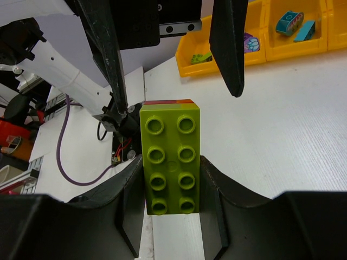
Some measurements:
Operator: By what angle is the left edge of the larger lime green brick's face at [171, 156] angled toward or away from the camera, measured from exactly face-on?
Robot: 2 degrees away from the camera
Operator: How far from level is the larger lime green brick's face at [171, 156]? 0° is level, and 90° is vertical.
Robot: 52 degrees
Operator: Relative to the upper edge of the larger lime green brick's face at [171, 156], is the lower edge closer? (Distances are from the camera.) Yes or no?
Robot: No
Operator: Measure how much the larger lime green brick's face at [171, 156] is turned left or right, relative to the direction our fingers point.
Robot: 1 degree left
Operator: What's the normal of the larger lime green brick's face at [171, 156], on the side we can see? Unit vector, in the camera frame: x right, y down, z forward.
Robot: [-0.03, 0.23, -0.97]
